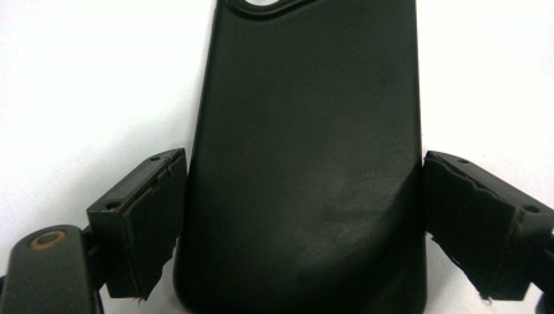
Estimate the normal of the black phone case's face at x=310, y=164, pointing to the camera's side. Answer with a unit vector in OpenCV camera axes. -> x=-0.03, y=-0.25, z=-0.97
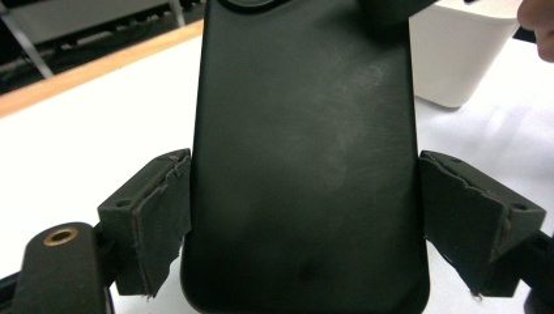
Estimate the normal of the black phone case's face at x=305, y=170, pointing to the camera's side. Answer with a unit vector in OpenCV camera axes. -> x=0.04, y=-0.16, z=-0.99
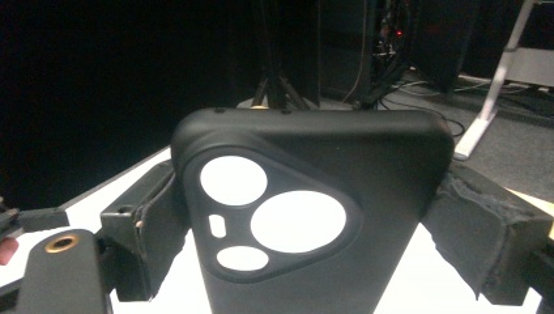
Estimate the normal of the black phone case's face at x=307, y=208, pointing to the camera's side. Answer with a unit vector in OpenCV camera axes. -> x=0.03, y=0.48, z=-0.88
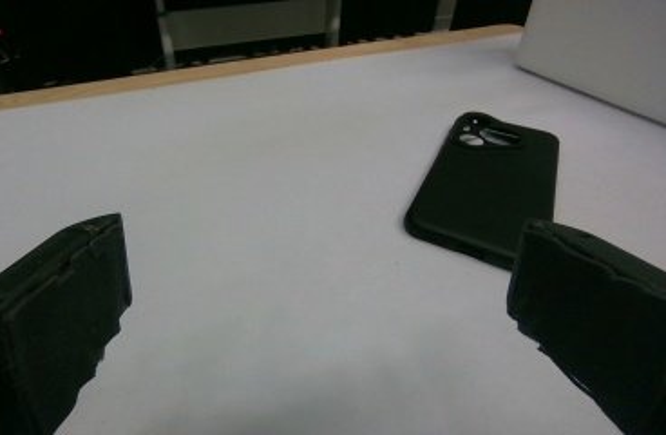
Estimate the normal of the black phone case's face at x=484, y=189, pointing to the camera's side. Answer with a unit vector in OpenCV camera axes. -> x=0.09, y=-0.75, z=-0.65
